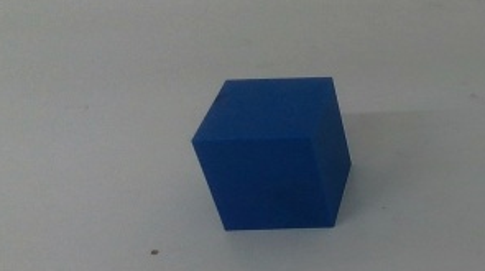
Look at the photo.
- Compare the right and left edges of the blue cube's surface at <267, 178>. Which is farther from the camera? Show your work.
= Normal (right, down, forward): [-0.21, 0.61, -0.76]
Result: left
